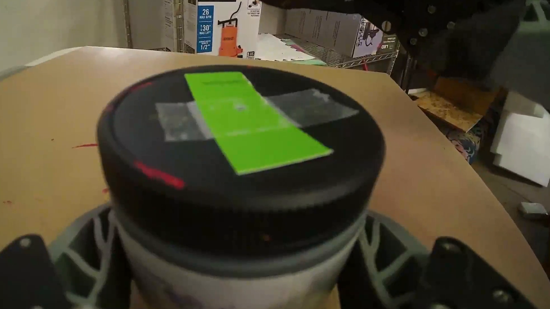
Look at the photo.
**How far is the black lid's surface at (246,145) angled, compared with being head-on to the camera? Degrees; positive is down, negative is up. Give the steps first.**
Normal (right, down, forward): (0.14, -0.77, -0.62)
Result: -53

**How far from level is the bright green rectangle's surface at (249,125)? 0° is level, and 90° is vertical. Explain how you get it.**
Normal (right, down, forward): (0.14, -0.78, -0.61)
Up: (0.14, -0.81, -0.57)
Result: 3°

